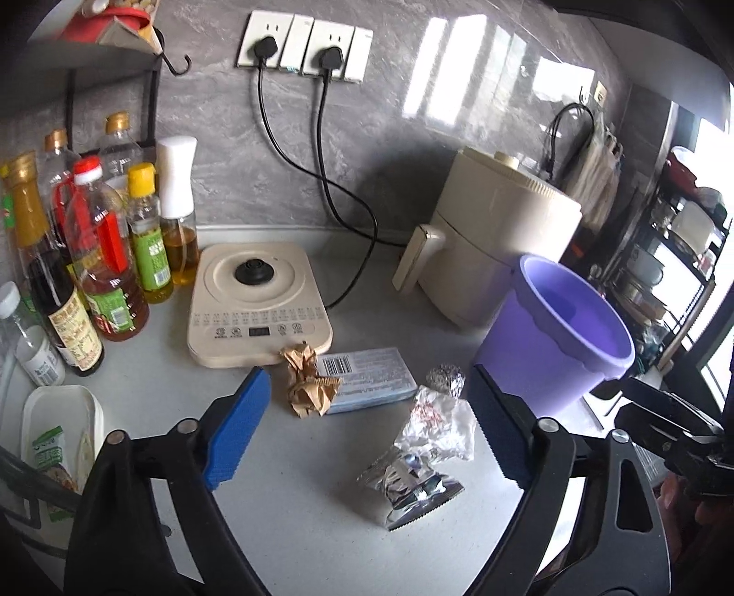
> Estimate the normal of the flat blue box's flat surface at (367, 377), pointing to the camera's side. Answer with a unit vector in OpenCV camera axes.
[0.24, -0.74, -0.63]
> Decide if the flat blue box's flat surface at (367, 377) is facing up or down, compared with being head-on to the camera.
up
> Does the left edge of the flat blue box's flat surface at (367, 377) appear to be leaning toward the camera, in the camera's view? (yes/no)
yes
